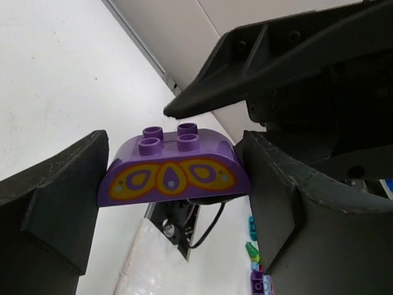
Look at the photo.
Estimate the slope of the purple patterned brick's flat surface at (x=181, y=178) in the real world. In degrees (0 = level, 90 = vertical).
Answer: 66°
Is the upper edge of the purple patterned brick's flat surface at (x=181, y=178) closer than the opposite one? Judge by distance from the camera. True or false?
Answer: True
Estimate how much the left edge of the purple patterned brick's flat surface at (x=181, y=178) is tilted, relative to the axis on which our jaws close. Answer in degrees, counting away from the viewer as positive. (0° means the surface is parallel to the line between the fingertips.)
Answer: 0
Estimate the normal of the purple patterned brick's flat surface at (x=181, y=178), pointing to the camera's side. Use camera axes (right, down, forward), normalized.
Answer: (0.02, 0.25, -0.97)
